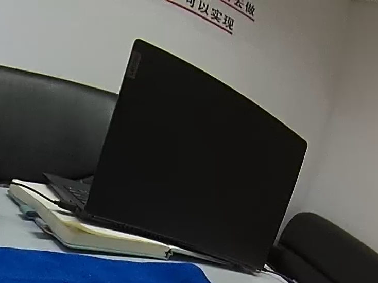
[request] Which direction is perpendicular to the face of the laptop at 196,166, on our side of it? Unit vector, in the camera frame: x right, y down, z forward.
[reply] (0.55, 0.12, -0.83)
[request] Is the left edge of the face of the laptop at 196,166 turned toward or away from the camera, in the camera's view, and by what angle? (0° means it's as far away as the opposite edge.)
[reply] toward the camera by 35 degrees
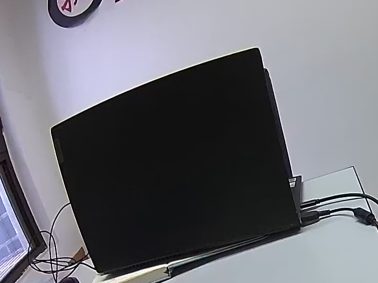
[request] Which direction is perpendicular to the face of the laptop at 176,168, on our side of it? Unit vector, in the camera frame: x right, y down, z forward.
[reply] (-0.30, 0.14, -0.94)
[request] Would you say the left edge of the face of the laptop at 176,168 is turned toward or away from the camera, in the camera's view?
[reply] away from the camera
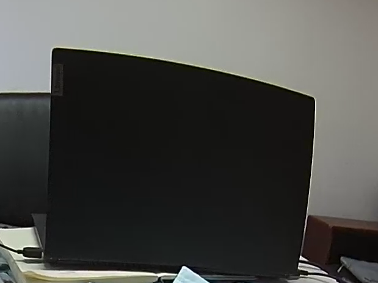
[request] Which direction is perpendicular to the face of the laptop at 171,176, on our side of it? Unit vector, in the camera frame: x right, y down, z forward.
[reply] (0.39, 0.03, -0.92)
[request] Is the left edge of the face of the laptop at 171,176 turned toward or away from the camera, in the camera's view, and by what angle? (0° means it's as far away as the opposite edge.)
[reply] toward the camera by 21 degrees
